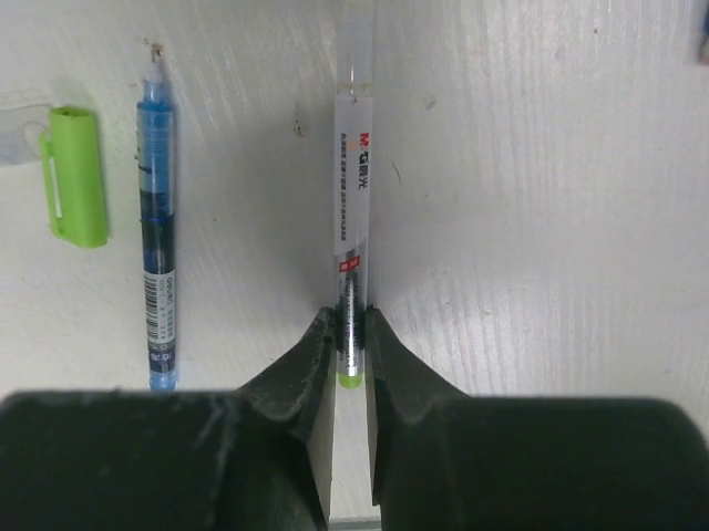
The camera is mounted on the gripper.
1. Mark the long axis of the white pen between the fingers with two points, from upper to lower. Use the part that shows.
(355,0) and (350,387)
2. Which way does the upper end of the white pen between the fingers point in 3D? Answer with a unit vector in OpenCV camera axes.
[0.01, -0.92, -0.39]
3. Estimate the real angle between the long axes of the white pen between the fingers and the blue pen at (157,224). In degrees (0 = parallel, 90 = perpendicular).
12°.
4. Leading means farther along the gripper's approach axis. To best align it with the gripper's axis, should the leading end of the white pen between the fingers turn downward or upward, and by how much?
Turn it 63° downward.
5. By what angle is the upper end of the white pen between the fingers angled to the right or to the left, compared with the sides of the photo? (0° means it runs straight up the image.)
1° to the right.
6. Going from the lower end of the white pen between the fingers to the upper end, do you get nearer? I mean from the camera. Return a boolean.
True
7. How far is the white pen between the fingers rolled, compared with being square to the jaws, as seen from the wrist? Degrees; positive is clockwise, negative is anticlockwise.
1
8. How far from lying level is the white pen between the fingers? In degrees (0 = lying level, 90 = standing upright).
6°.
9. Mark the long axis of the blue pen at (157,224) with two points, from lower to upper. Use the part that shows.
(160,391) and (156,45)
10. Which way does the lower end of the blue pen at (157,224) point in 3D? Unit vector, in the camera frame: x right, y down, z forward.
[-0.20, 0.87, 0.46]
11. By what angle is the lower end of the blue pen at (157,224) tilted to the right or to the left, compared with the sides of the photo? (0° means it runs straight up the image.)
1° to the right.
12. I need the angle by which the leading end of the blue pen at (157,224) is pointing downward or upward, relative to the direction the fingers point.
68° upward.
